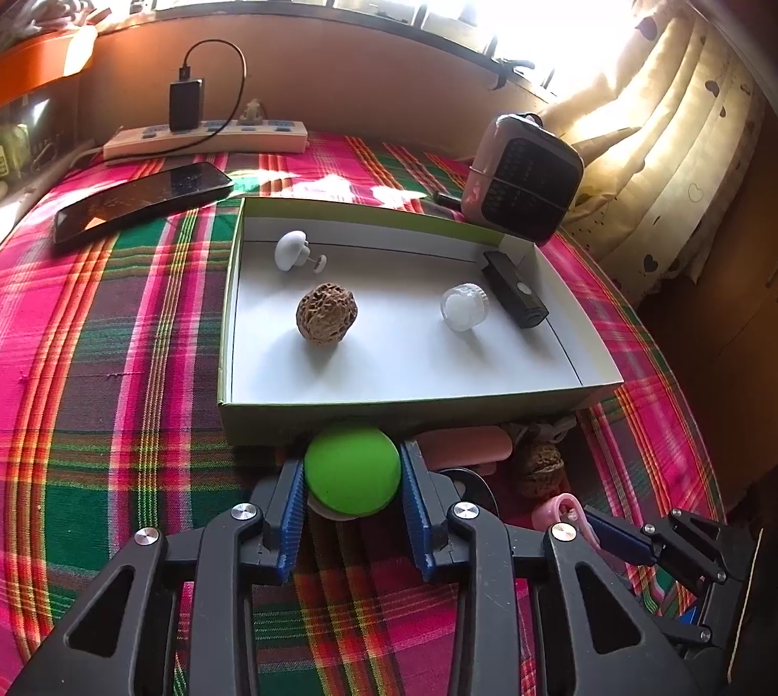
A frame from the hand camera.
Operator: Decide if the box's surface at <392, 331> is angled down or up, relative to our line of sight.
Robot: Up
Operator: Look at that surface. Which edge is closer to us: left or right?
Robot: Left
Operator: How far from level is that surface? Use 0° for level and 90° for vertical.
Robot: 1°
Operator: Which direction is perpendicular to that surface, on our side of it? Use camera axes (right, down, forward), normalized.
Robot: [0.32, -0.60, -0.73]
